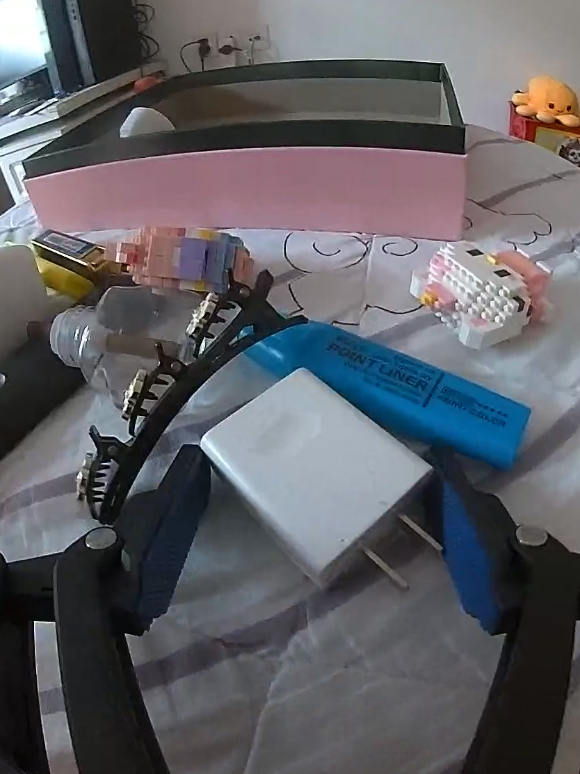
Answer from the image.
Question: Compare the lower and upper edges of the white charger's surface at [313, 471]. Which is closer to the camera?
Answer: the lower edge

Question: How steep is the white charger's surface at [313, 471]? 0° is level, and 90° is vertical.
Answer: 2°

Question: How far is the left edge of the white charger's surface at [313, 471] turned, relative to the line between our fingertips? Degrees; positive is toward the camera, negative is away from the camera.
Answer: -4

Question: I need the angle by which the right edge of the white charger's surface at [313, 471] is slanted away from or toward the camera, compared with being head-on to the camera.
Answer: toward the camera by 4°

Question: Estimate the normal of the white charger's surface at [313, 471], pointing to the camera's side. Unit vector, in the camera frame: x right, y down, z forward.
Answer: [-0.10, -0.63, -0.77]

